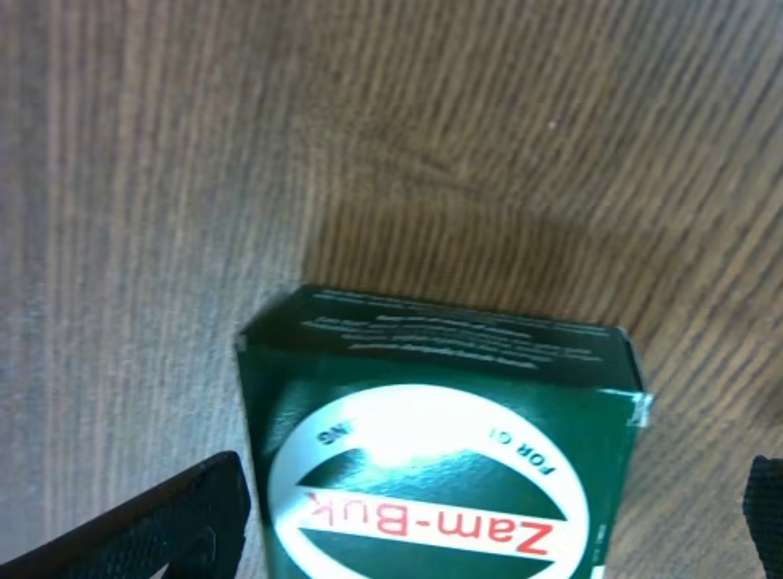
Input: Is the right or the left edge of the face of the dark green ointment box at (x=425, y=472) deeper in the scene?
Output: left
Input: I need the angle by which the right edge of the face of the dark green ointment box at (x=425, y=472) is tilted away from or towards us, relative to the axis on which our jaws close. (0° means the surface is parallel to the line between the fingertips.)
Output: 3 degrees towards
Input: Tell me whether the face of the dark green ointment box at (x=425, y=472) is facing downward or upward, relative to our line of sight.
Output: down
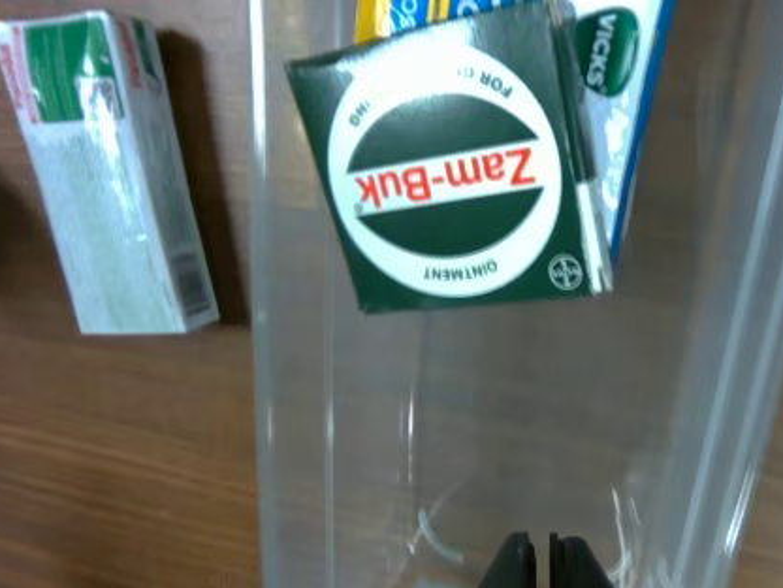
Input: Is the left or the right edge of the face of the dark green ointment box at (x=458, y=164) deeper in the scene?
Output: left
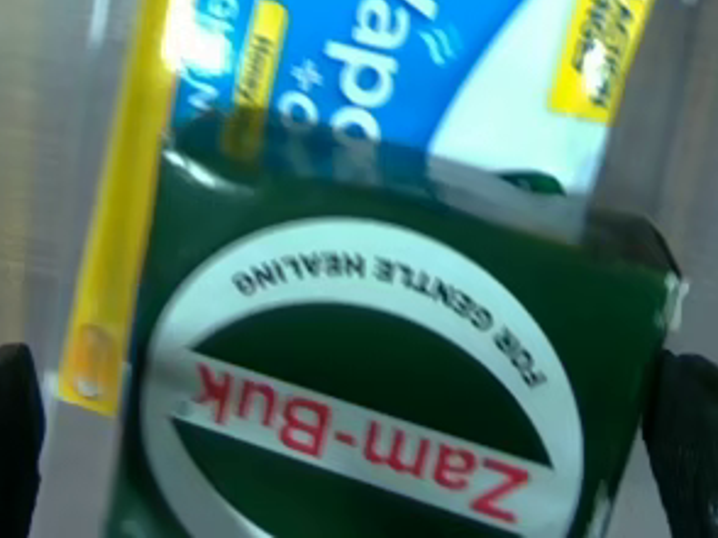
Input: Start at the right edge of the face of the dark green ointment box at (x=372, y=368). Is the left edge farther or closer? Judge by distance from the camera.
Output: farther
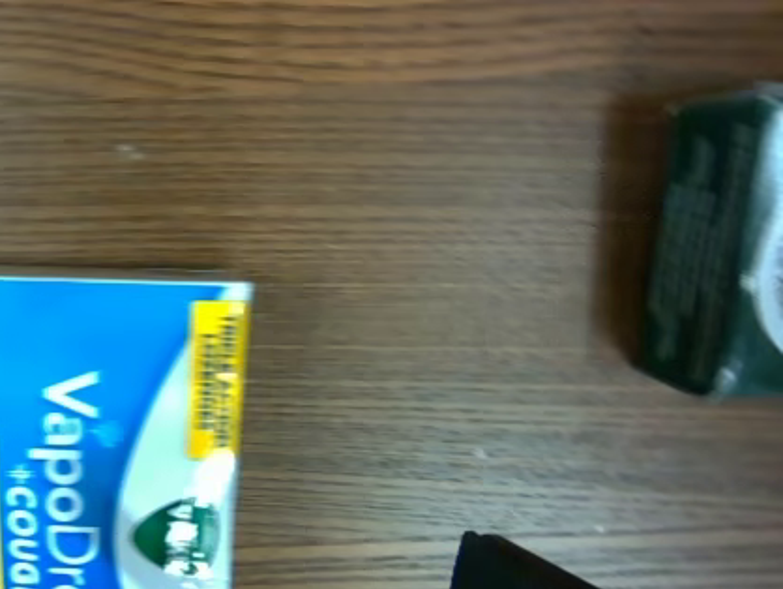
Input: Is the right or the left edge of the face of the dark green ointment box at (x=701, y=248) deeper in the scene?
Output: left
